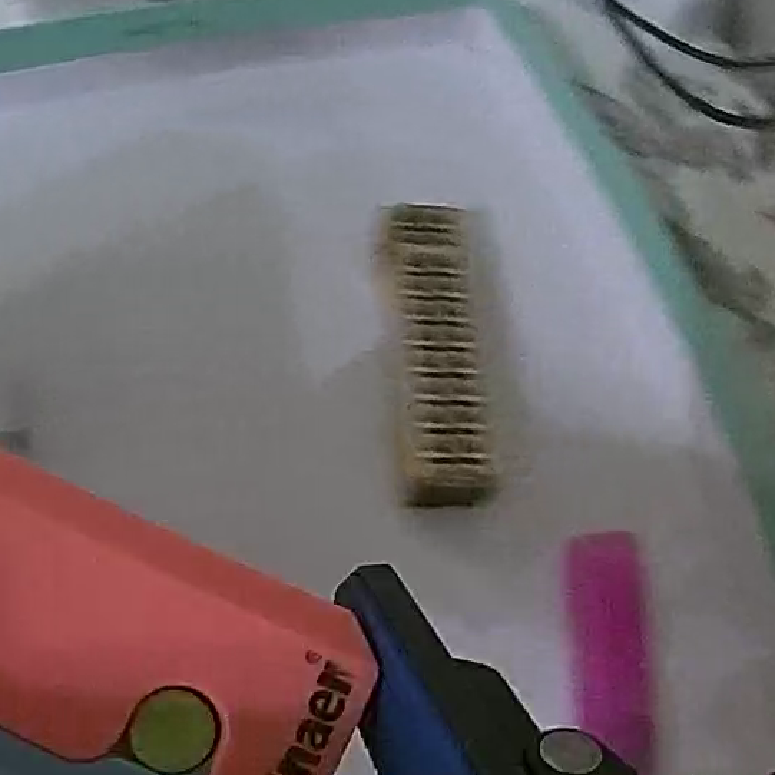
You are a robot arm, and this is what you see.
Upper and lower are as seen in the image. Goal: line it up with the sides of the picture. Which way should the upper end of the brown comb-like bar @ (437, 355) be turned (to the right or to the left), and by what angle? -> turn it 5 degrees right
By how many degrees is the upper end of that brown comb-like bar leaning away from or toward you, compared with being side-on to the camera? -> 32 degrees away
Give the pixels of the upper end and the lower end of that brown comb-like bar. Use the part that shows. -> (421, 201) and (445, 509)
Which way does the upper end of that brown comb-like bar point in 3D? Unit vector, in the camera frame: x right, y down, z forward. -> (-0.04, -0.88, 0.48)
